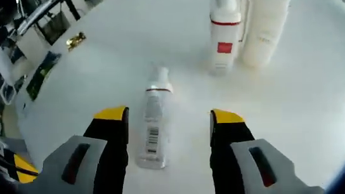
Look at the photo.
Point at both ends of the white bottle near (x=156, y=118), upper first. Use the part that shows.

(x=161, y=67) and (x=150, y=168)

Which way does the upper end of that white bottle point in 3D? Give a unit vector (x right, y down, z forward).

(0.04, -0.90, 0.44)

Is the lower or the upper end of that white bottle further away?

the upper end

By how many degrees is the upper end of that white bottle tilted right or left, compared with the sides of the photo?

right by 6°

